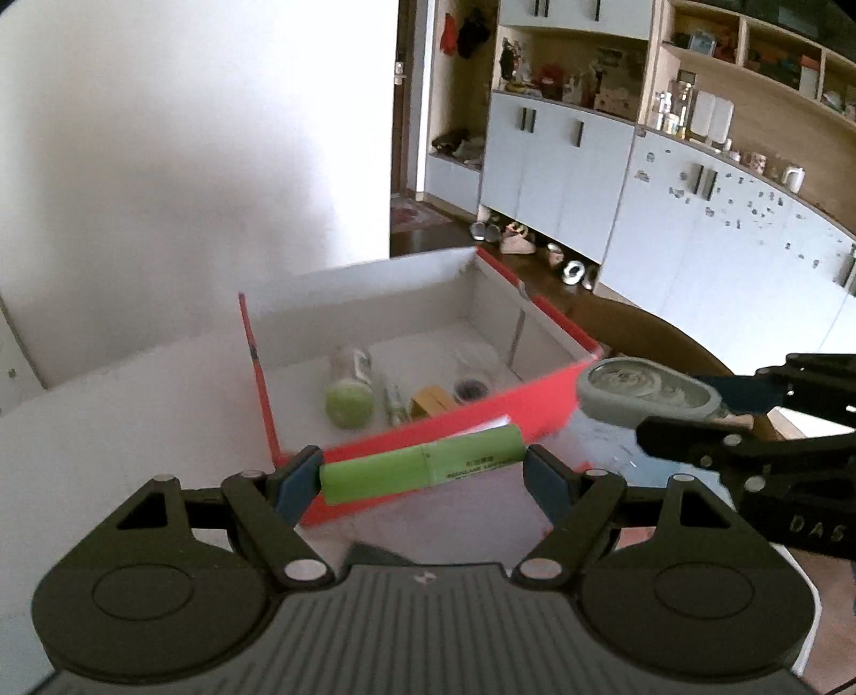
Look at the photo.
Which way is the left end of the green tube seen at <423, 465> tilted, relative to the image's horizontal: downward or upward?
downward
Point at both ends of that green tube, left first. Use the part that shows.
<322, 488> and <523, 437>
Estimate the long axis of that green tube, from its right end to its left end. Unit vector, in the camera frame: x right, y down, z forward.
(-0.96, 0.21, -0.17)
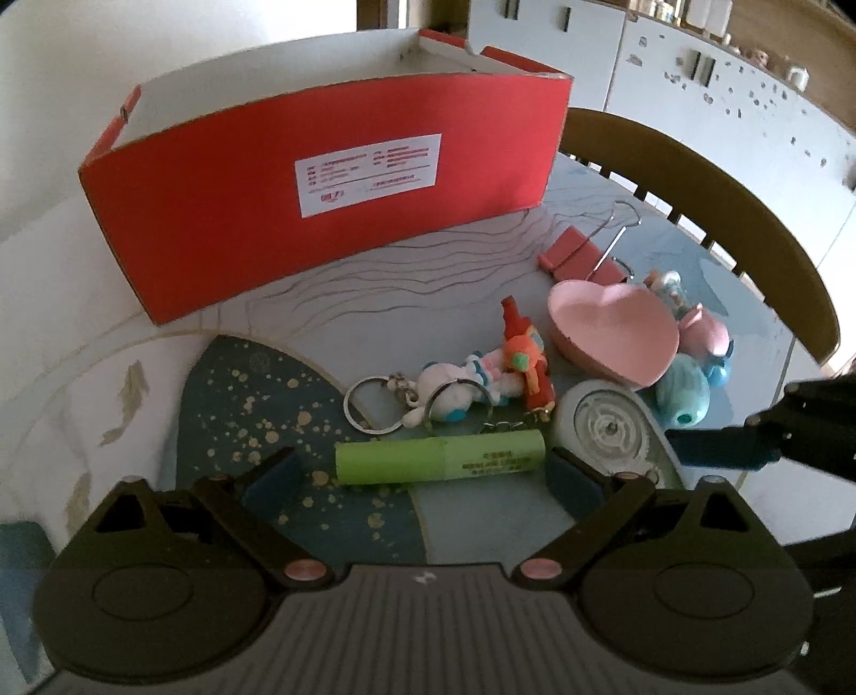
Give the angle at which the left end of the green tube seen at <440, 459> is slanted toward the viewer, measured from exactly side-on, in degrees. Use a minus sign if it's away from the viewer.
5
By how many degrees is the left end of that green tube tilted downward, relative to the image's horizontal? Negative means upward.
4
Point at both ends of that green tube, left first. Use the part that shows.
<336, 464> and <545, 449>
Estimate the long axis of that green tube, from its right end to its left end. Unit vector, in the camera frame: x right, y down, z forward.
(-1.00, 0.05, -0.06)
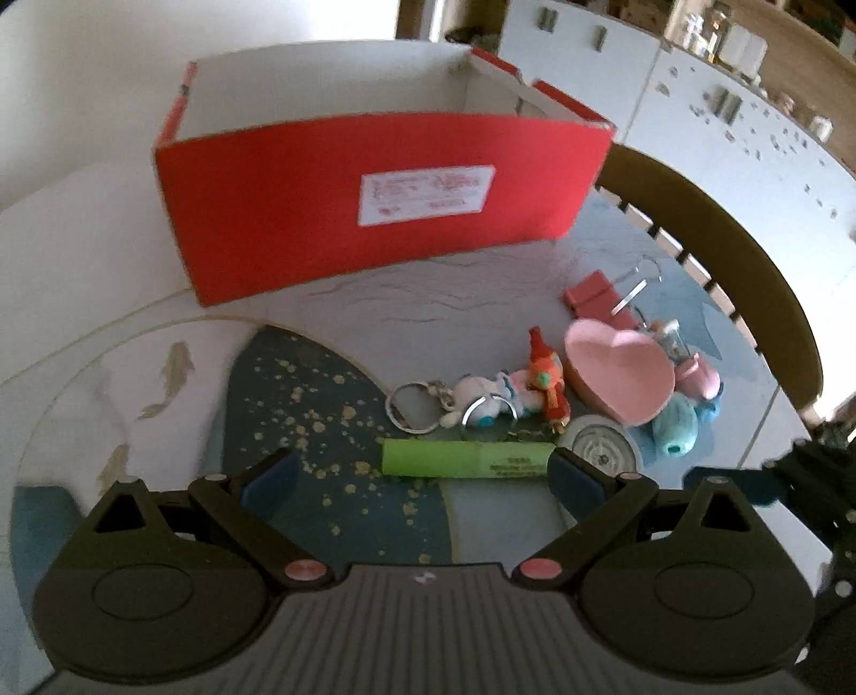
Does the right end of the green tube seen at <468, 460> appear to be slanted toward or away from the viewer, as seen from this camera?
away from the viewer
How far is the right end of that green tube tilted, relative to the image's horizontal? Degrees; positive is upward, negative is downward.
-1
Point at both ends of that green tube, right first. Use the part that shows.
<554, 459> and <382, 457>
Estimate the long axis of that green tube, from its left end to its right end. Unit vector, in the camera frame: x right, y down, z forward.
(0.99, 0.06, 0.09)
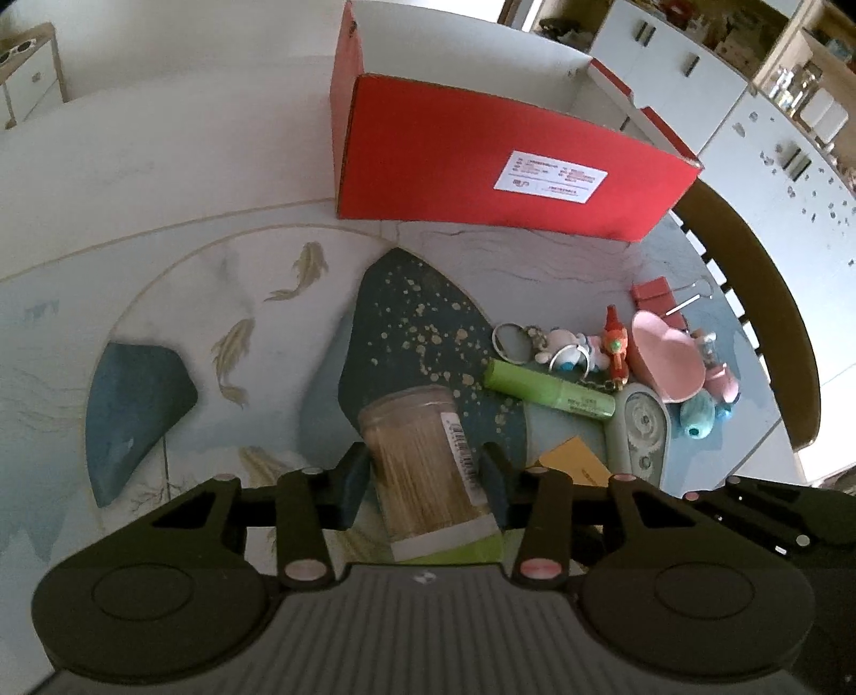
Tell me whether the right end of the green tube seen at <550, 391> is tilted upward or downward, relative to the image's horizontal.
downward
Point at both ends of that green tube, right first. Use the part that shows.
<614, 411> and <485, 370>
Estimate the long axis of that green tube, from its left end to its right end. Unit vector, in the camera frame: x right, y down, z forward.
(0.95, 0.30, 0.06)
